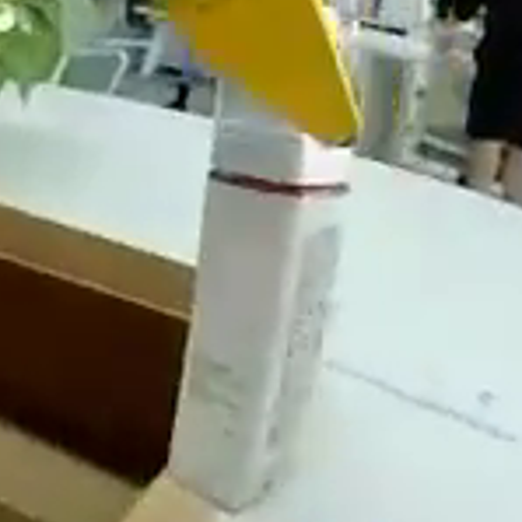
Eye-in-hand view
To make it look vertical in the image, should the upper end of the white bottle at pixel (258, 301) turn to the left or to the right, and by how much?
turn it 8 degrees left
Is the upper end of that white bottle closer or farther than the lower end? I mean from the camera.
closer
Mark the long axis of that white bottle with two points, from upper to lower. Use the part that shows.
(279, 91) and (221, 508)
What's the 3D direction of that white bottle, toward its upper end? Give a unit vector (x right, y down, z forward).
x=0.13, y=-0.96, z=-0.24
